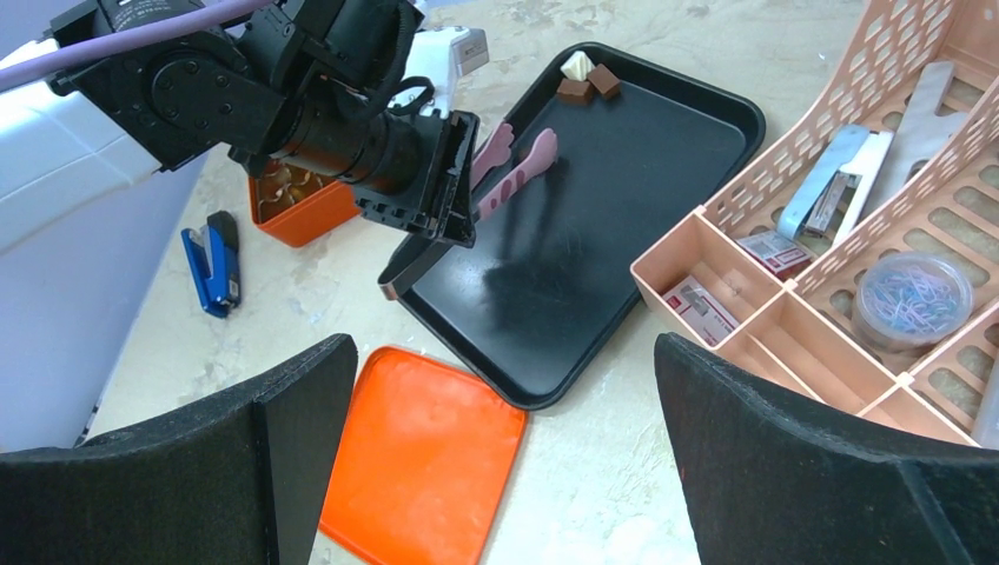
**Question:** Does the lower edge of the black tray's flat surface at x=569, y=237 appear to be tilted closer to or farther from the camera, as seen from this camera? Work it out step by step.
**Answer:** Normal (right, down, forward): x=-0.39, y=-0.35, z=-0.85
Result: closer to the camera

